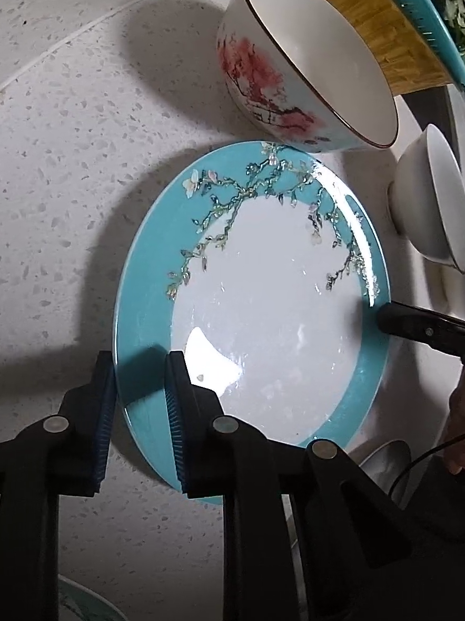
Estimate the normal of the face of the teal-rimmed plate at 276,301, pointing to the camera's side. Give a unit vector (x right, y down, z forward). (0.55, 0.06, -0.83)
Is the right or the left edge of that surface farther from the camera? Right
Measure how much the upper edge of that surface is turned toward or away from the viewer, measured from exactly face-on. Toward by 2 deg
